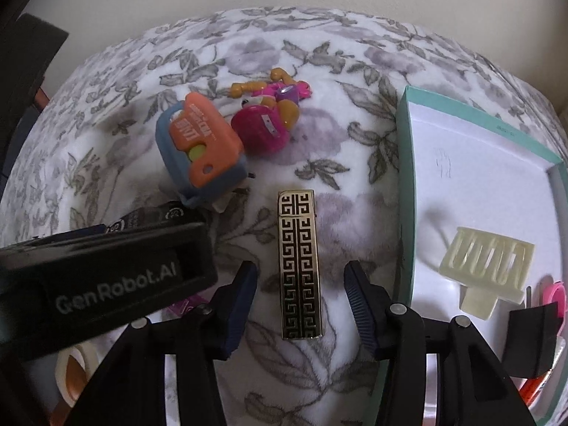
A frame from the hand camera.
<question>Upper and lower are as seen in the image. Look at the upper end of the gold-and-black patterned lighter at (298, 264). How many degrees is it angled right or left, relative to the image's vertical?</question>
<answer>left by 3 degrees</answer>
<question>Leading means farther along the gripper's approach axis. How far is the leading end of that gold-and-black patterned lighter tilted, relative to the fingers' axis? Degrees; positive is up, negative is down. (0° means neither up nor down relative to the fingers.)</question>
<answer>54</answer>
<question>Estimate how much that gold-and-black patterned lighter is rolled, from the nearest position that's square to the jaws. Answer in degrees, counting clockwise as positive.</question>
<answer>-4</answer>
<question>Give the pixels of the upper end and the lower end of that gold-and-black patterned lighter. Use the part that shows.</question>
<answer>(294, 190) and (302, 338)</answer>
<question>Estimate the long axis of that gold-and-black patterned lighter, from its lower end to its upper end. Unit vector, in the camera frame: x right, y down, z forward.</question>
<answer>[-0.03, -0.94, 0.34]</answer>
